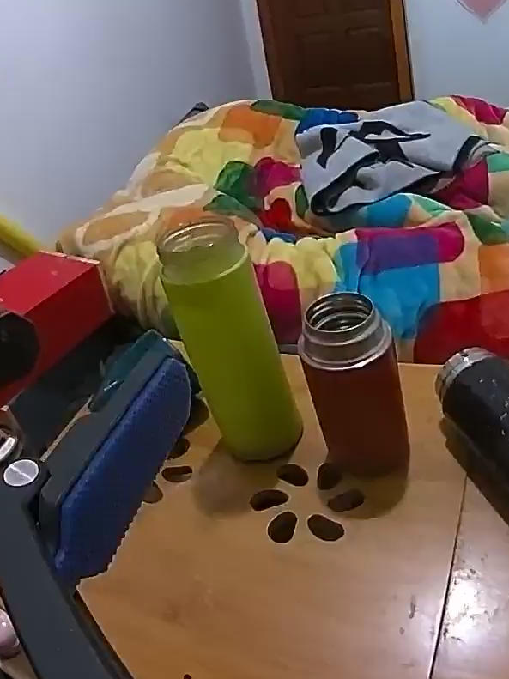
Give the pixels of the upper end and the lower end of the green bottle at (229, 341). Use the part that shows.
(195, 222) and (270, 458)
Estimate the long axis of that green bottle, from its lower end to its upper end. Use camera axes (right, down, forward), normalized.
x=-0.23, y=-0.81, z=-0.54
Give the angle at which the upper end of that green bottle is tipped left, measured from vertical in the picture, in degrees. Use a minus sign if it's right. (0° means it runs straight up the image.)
18
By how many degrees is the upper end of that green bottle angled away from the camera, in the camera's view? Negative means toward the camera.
-34
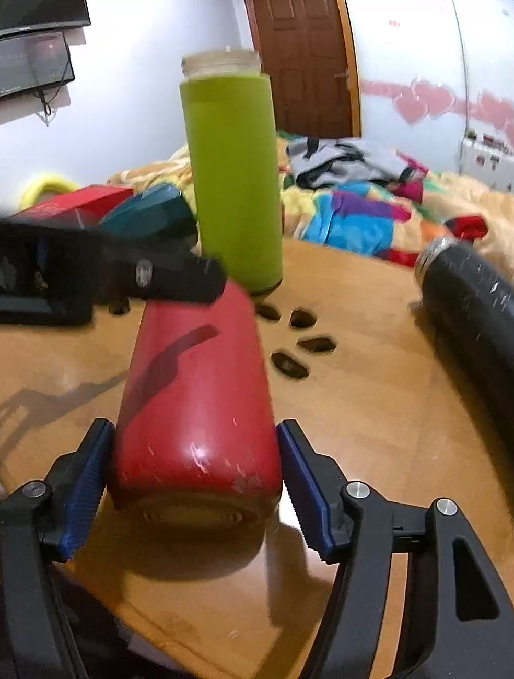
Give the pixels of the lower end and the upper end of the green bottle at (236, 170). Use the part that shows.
(249, 294) and (217, 51)
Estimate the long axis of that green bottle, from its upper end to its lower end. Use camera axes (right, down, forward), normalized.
x=0.03, y=0.77, z=0.64
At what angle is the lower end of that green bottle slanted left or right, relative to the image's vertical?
8 degrees right
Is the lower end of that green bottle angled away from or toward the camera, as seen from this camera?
Away
